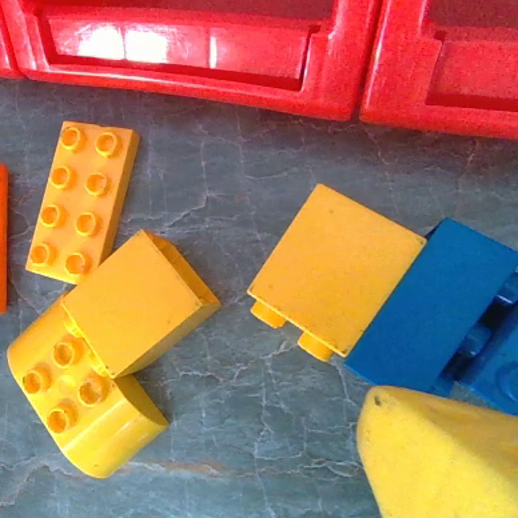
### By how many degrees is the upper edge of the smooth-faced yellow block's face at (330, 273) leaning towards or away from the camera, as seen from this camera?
Away from the camera by 4 degrees

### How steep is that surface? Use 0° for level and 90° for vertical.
1 degree

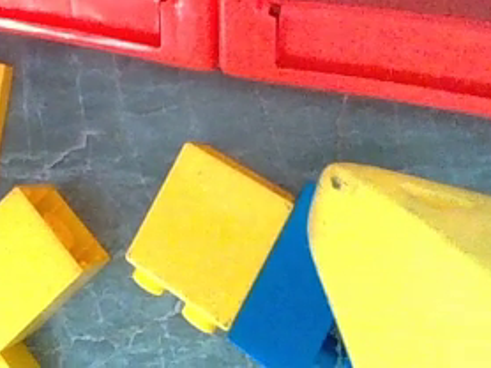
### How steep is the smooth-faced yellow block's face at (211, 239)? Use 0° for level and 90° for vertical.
1 degree

